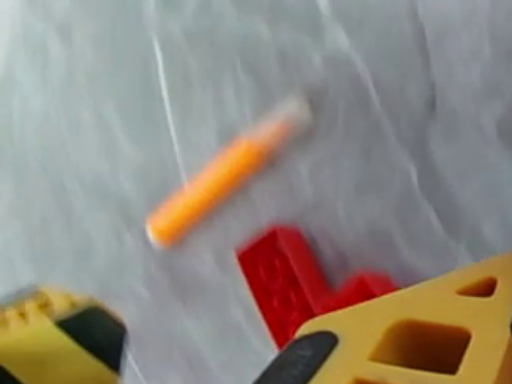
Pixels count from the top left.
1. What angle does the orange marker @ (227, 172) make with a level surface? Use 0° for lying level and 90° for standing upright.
1 degree.
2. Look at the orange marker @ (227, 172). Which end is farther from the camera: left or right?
Left.
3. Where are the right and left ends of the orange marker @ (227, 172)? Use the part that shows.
(308, 103) and (150, 240)
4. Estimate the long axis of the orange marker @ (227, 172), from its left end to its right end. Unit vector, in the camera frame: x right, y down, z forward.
[0.69, -0.55, -0.47]
